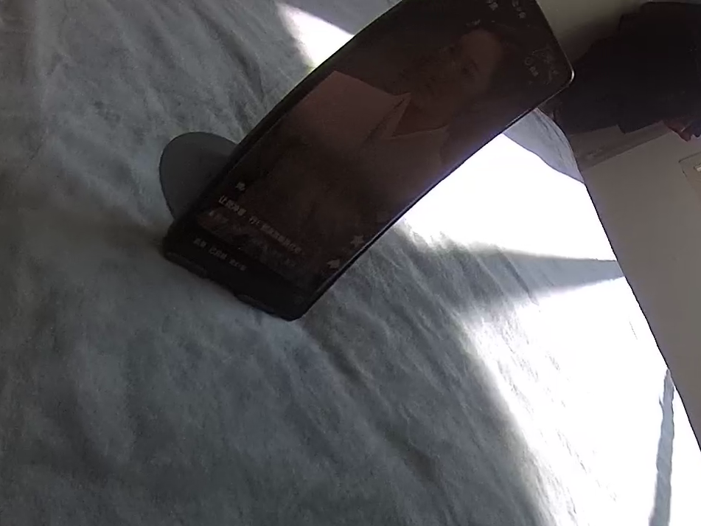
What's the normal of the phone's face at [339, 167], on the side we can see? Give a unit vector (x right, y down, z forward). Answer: x=0.35, y=0.47, z=-0.81
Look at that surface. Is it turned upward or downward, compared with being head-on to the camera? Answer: Down
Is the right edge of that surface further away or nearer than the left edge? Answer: Further away
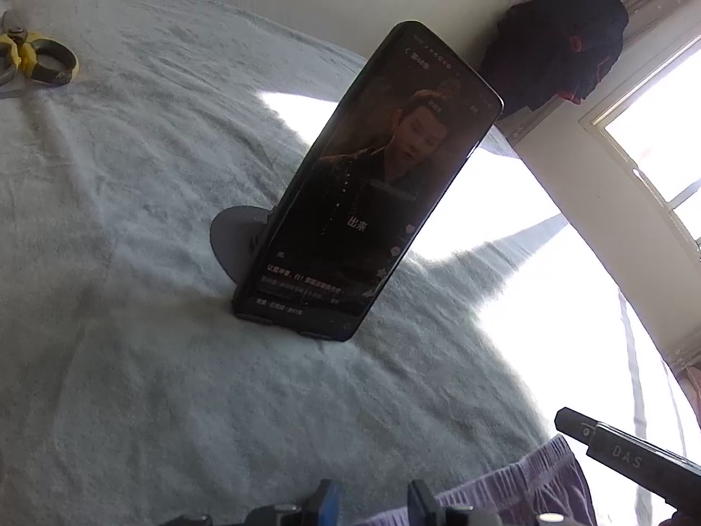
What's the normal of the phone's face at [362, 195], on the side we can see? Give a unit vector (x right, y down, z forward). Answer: x=0.42, y=0.41, z=-0.81
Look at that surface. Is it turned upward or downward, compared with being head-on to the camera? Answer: Down
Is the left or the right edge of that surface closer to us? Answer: Left
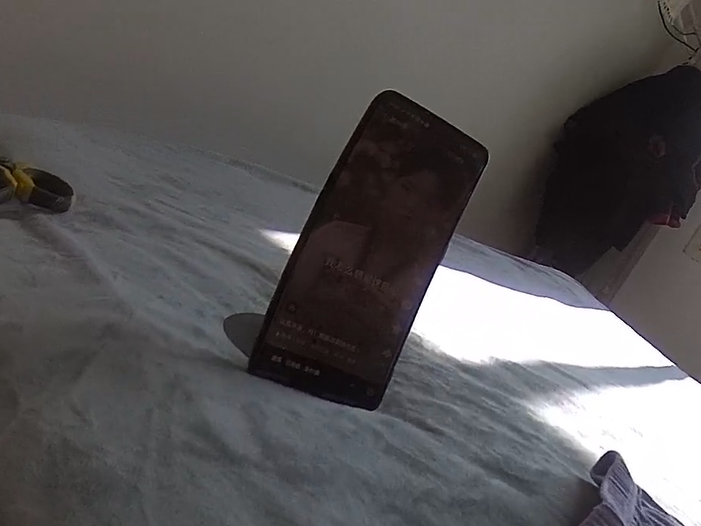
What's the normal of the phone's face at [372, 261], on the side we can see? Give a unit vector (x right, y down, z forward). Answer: x=0.35, y=-0.05, z=-0.94
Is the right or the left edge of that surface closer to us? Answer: Left
